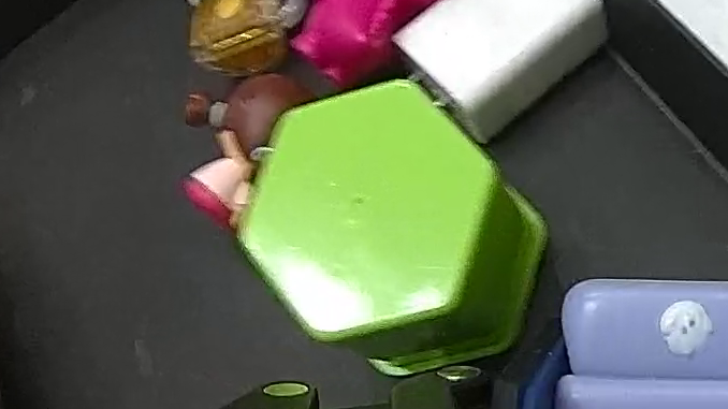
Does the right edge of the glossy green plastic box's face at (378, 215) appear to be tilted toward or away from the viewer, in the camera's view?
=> toward
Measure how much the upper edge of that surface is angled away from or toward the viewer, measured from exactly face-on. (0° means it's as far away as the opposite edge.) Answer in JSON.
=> {"direction": "away", "degrees": 21}
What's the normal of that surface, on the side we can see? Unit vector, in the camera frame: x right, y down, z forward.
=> x=-0.34, y=-0.36, z=-0.87
